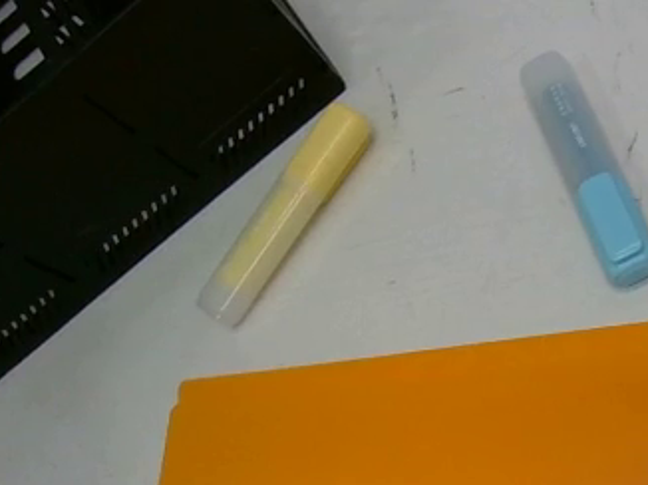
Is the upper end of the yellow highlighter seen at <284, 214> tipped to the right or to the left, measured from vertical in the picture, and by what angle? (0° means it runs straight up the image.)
right by 36 degrees

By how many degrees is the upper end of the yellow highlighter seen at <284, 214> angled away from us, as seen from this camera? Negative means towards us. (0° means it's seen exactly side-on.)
-1

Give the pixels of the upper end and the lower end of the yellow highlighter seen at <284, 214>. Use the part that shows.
<358, 112> and <212, 315>

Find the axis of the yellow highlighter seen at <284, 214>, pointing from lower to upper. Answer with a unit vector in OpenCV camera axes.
[0.59, -0.81, -0.02]

